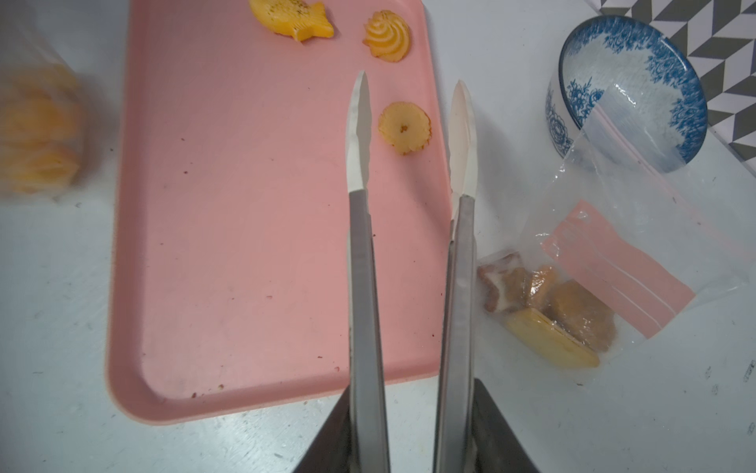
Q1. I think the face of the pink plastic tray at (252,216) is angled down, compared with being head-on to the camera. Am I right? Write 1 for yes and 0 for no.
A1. 0

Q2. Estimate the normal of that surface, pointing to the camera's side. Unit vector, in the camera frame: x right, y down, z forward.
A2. (0.07, -0.25, -0.97)

